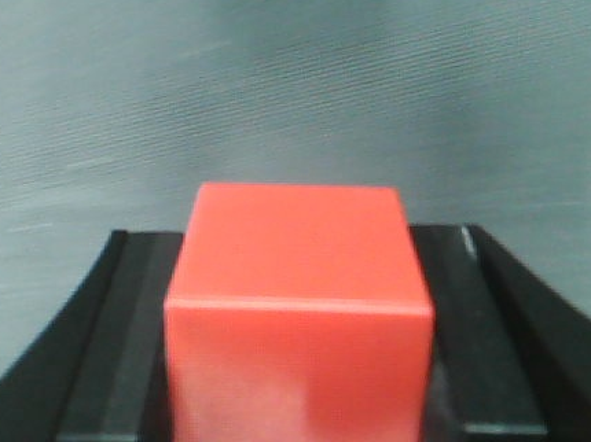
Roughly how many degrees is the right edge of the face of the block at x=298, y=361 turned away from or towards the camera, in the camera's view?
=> Towards the camera by 2 degrees
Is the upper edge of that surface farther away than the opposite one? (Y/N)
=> N
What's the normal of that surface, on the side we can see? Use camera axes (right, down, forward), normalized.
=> [-0.02, 0.52, -0.85]
